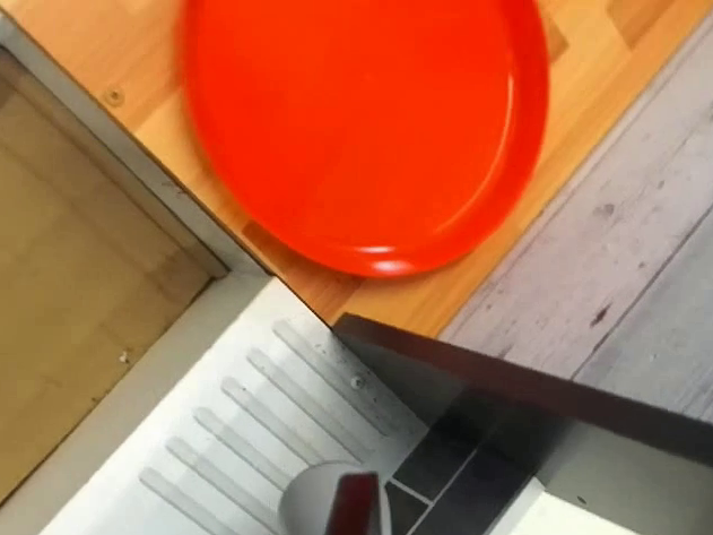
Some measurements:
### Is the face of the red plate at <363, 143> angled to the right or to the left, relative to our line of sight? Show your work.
Normal (right, down, forward): (0.35, 0.05, -0.93)
Result: right

